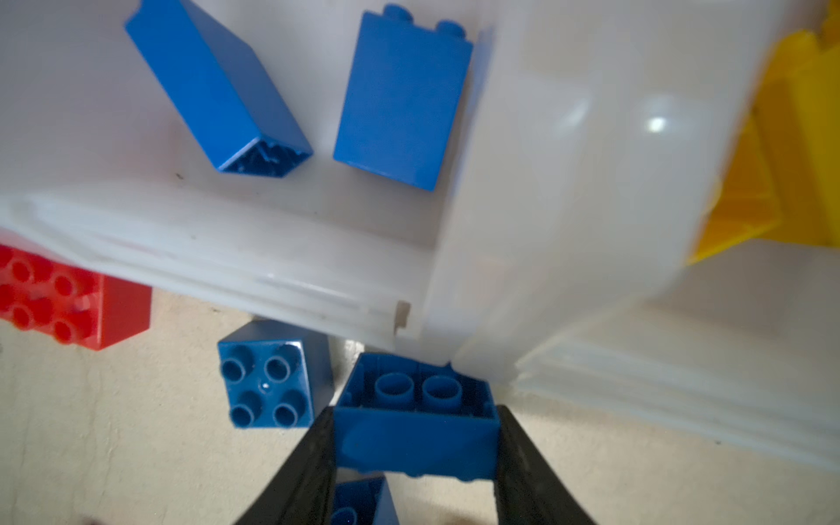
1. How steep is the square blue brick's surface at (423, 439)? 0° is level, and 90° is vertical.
5°.
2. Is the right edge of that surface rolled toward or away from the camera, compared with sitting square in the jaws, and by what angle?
4° toward.
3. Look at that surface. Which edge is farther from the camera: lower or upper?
Lower.
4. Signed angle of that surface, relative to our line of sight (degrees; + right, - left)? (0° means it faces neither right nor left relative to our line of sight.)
-2
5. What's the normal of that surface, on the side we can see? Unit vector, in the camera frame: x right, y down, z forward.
(-0.04, 0.16, -0.99)
